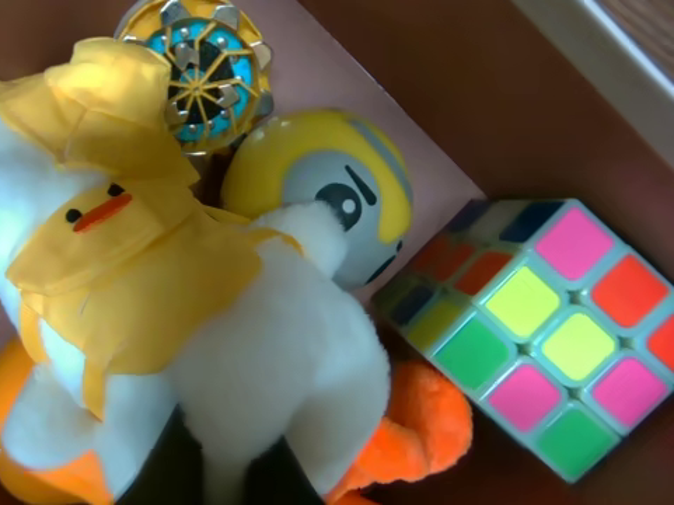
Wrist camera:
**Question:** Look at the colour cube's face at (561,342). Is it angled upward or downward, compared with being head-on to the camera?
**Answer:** down

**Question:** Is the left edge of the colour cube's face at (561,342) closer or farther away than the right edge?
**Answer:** closer

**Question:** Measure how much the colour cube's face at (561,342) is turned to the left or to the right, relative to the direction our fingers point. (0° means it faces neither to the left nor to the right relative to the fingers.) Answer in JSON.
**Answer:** {"direction": "left", "degrees": 3}

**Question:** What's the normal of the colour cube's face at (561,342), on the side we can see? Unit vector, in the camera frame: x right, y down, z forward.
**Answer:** (0.18, 0.08, -0.98)

